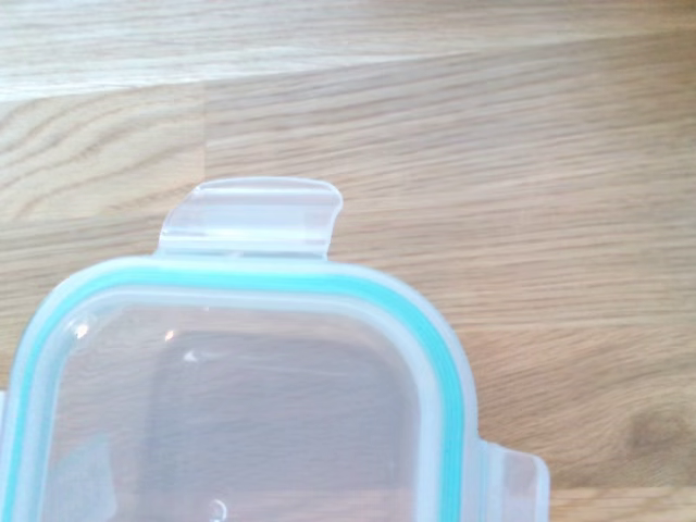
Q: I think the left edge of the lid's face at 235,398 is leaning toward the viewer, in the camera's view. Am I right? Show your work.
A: Normal (right, down, forward): [-0.14, -0.14, -0.98]
Result: no
